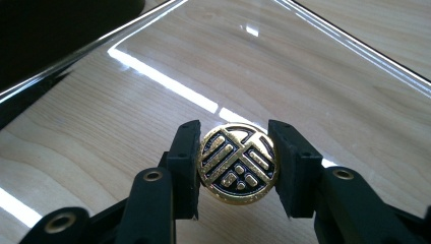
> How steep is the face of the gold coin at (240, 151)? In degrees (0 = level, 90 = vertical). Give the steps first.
Normal (right, down, forward): x=-0.09, y=-0.42, z=-0.90
Up: x=0.01, y=-0.49, z=-0.87
Result: 7°
